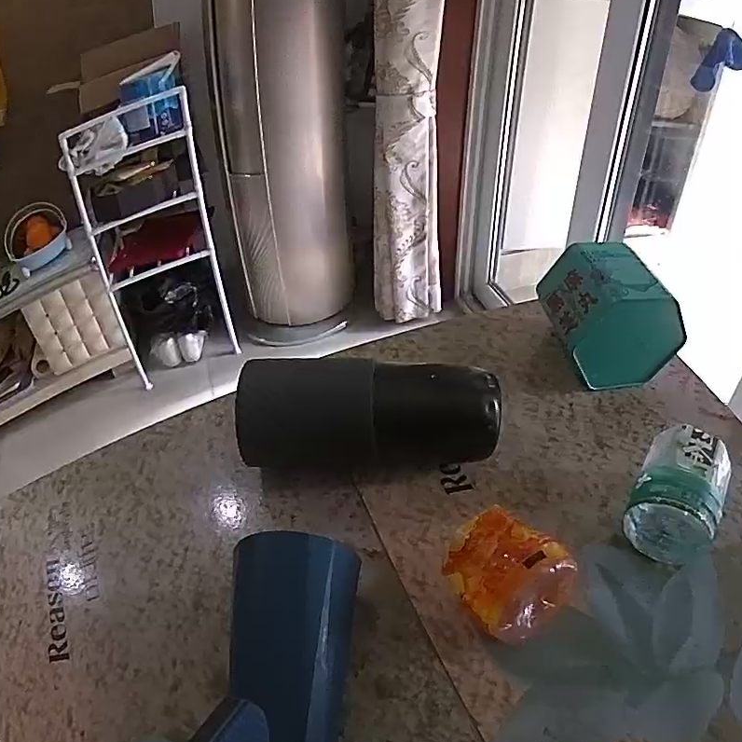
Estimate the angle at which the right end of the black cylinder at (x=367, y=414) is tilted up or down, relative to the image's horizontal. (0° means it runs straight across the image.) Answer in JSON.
{"direction": "none", "degrees": 0}
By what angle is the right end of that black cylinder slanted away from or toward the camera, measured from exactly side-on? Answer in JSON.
{"direction": "toward", "degrees": 1}
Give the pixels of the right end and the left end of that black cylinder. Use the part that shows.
(x=501, y=416) and (x=235, y=417)
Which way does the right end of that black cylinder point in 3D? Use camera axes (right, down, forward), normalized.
(1.00, 0.02, -0.01)
